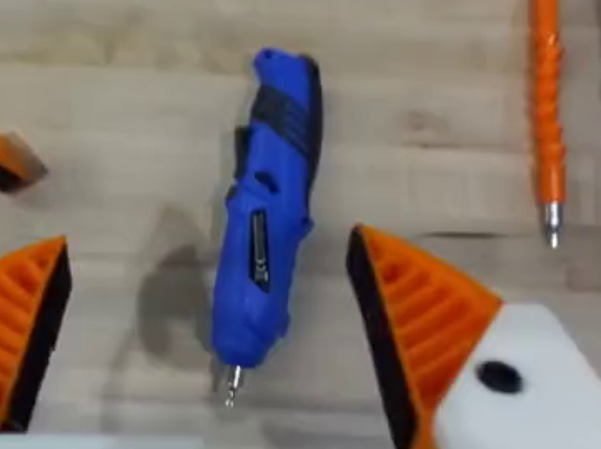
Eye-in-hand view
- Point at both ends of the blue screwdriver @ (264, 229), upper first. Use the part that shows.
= (298, 52) and (229, 406)
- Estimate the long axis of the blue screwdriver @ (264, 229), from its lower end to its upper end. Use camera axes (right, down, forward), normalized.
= x=0.18, y=-0.97, z=0.15
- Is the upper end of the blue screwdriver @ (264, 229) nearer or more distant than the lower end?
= More distant.
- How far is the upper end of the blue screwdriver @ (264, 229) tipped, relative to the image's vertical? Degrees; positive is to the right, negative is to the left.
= 11
